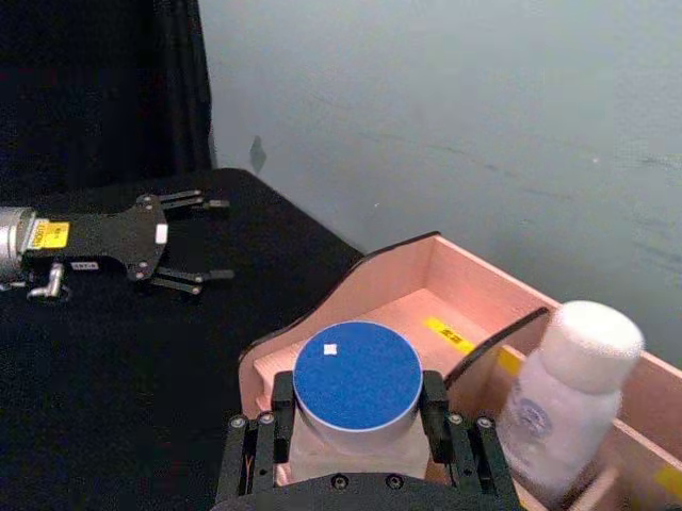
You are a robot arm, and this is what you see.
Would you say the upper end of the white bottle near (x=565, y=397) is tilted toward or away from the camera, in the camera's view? Toward
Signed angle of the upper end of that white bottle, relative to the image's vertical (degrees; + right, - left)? 26
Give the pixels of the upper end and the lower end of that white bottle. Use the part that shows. (x=609, y=307) and (x=521, y=488)
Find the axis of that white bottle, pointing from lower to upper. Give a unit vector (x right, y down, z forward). (0.11, -0.89, -0.45)
